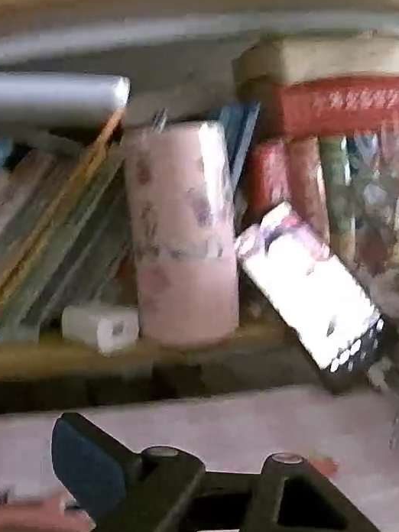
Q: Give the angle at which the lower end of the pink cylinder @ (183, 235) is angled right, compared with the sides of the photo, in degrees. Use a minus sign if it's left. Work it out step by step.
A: Ends: lower (186, 347); upper (172, 124)
Result: 4
